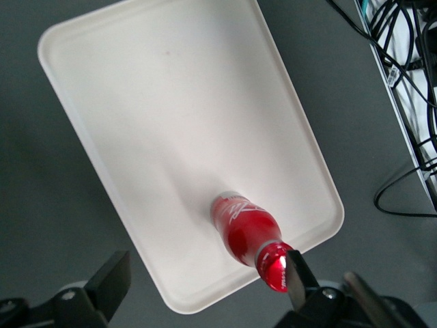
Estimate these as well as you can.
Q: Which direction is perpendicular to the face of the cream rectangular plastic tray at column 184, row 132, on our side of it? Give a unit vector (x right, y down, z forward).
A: [0.15, 0.03, -0.99]
